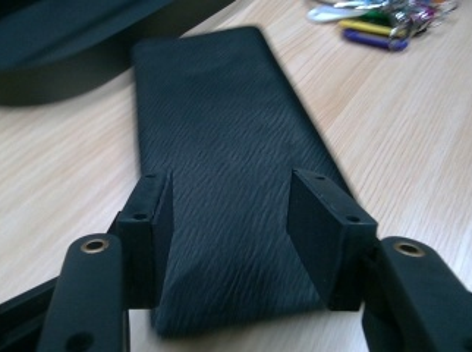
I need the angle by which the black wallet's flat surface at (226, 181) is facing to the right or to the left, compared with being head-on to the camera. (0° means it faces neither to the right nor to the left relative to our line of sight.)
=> To the right by 4°
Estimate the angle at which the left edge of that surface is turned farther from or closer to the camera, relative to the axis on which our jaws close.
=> Farther from the camera by 1°
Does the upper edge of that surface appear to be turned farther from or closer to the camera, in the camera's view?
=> Farther from the camera
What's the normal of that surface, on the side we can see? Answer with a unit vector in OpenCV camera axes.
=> x=0.08, y=-0.54, z=-0.84
